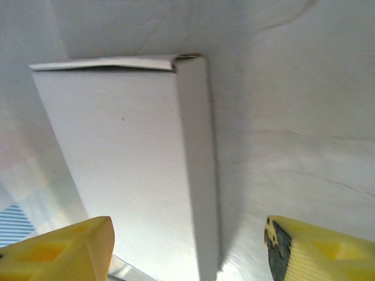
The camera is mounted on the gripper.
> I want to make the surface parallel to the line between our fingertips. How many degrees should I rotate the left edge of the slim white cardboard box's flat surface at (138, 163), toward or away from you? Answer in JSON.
{"turn": "toward", "degrees": 31}
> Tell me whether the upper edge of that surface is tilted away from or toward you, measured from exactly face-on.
toward
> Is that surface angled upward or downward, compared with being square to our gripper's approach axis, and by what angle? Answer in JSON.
{"direction": "down", "degrees": 4}
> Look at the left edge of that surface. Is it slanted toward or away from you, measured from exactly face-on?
away
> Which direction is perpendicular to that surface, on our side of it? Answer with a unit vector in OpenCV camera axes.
x=-0.51, y=0.44, z=-0.74
